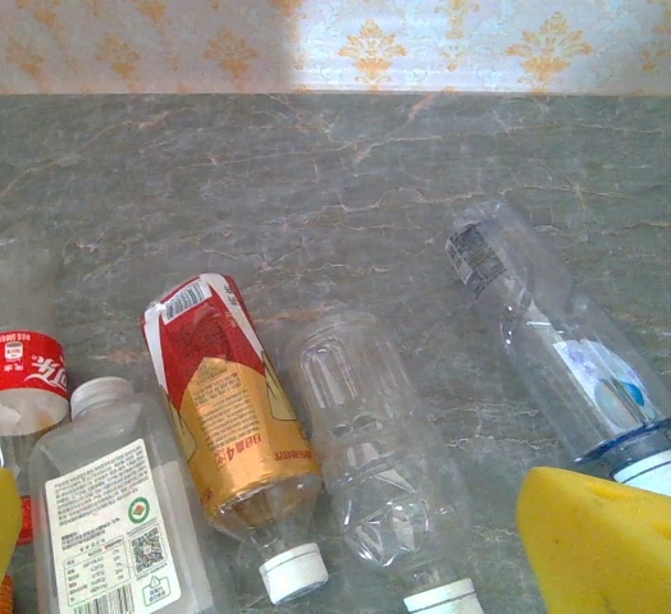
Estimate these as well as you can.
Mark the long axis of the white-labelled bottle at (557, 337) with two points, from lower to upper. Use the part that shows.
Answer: (668, 495) and (467, 209)
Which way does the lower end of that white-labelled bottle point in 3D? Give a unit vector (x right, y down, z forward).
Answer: x=0.35, y=0.80, z=-0.49
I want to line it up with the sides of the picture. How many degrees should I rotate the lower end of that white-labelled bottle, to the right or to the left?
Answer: turn it left by 35 deg
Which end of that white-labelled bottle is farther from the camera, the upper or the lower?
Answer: upper
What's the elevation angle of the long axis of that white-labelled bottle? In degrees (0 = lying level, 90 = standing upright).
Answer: 3 deg
